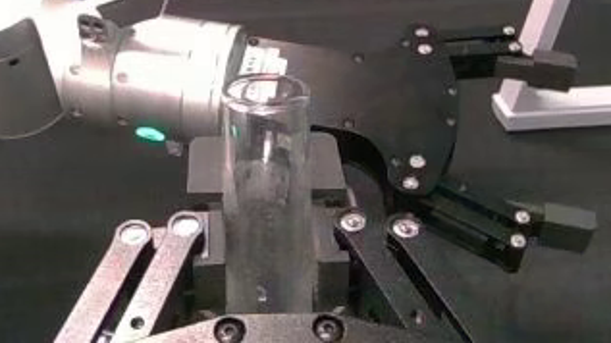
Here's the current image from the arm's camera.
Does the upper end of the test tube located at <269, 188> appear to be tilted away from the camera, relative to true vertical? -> yes
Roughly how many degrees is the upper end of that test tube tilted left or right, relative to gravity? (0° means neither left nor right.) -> 3° right
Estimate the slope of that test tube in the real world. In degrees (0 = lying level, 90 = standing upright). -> 62°
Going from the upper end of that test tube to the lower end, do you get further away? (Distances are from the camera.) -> yes
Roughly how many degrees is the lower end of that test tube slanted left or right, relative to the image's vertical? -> 1° right
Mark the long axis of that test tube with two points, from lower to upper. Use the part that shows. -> <271, 314> and <268, 74>
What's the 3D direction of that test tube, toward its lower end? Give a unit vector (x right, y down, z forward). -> (0.00, 0.98, 0.19)
